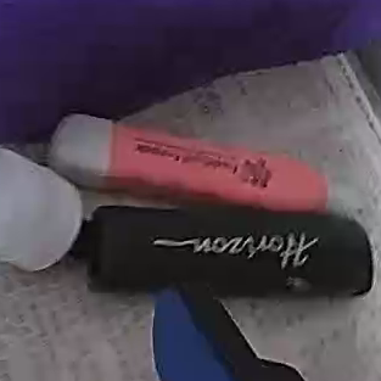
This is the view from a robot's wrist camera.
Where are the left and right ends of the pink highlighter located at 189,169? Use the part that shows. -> 49,146 and 328,192
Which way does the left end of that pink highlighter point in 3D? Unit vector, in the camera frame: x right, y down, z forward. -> [-0.92, -0.15, -0.36]
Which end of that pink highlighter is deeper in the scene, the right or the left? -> The right end
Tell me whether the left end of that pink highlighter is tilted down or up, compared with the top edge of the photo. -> Up
